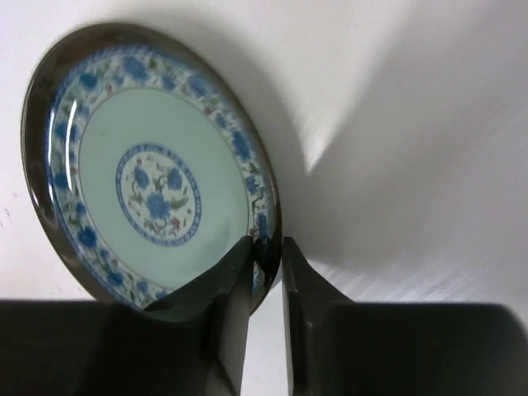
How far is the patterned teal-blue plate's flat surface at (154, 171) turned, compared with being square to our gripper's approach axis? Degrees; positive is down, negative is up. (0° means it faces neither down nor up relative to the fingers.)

-29

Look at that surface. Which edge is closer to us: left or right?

Right

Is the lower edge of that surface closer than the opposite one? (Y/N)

N

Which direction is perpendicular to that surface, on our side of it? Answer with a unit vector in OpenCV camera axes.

x=-0.41, y=0.31, z=-0.86

